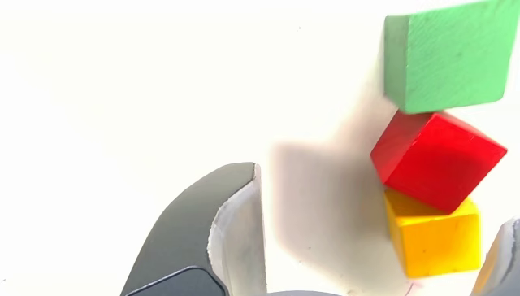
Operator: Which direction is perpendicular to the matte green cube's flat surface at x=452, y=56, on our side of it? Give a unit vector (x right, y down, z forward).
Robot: x=-0.13, y=0.34, z=-0.93
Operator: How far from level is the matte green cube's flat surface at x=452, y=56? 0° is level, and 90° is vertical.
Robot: 1 degree
